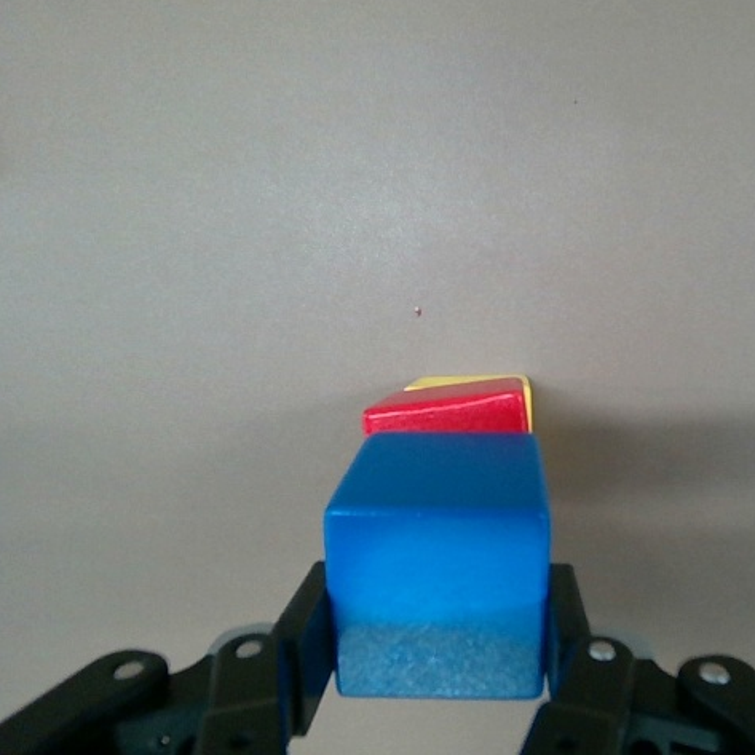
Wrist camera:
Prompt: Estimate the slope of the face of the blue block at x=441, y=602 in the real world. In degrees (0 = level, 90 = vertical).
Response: 10°

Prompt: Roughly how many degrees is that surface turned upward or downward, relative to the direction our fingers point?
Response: down by 7°

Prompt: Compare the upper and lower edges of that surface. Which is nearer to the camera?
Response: upper

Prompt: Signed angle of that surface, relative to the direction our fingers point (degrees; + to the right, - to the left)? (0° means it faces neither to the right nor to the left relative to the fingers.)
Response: -1

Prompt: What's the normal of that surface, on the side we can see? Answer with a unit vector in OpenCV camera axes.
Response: (-0.18, 0.24, -0.95)

